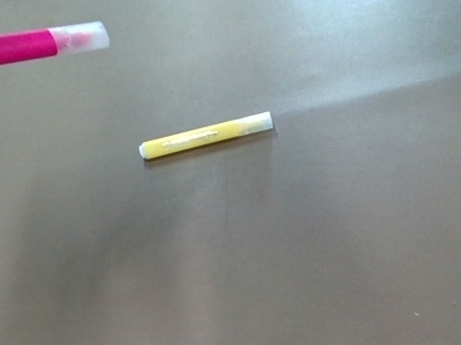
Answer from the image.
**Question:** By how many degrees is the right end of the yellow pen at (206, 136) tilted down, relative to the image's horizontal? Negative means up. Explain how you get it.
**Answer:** Ends: right (271, 119); left (140, 152)
Result: -14

